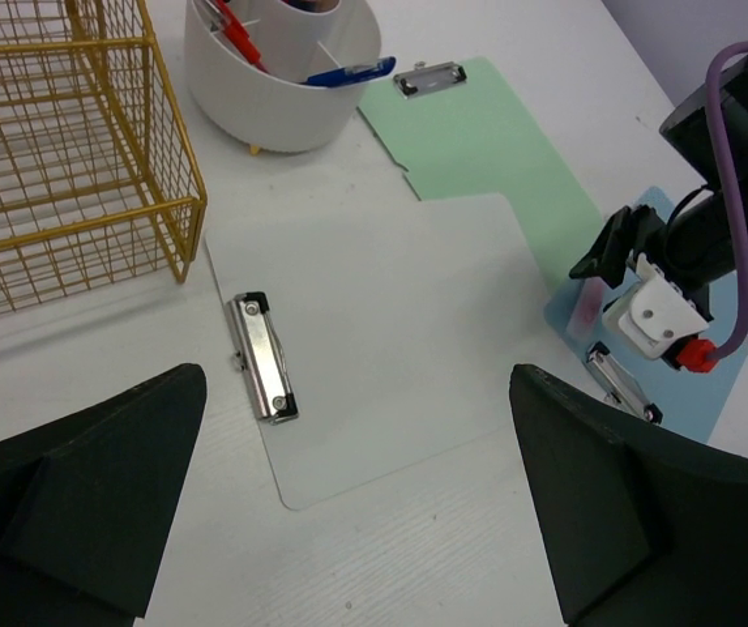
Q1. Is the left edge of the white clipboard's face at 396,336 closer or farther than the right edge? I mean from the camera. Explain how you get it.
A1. Normal (right, down, forward): (0.37, -0.37, -0.85)
Result: Closer.

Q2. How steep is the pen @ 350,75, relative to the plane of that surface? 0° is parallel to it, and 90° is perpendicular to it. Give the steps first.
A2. Ends: right 397,66; left 304,84
Axis, left to right (right, down, forward): (0.93, 0.00, -0.38)
Other normal: (0.37, -0.37, -0.85)
Result: 42 deg.

